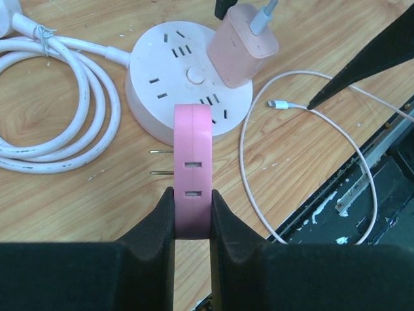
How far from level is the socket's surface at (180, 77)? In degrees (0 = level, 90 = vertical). 0 deg
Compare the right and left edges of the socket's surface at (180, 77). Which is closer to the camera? the left edge
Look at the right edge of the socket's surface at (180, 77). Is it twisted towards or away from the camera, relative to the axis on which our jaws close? away from the camera
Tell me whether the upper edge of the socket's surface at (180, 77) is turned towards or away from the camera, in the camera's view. away from the camera
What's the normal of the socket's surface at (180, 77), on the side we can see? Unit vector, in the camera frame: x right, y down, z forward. (0.36, -0.29, -0.89)
